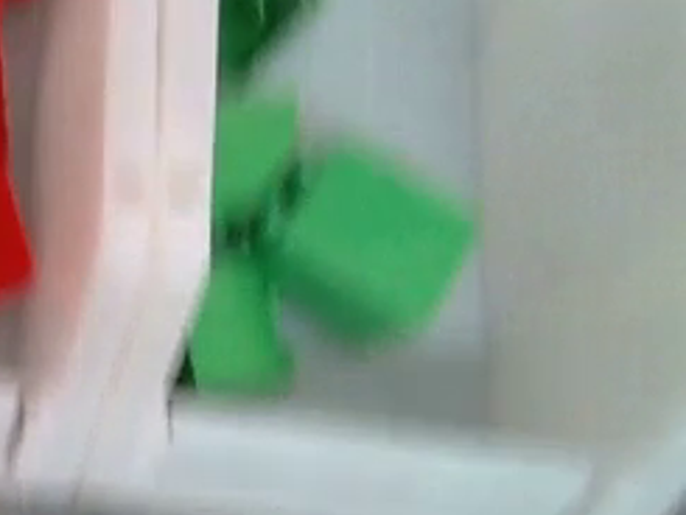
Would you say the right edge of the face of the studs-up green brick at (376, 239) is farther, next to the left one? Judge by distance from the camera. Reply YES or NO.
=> YES
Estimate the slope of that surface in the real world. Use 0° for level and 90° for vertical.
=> 3°
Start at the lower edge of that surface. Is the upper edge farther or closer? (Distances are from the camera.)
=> Farther
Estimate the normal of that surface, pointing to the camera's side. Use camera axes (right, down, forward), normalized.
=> x=0.44, y=-0.23, z=-0.87
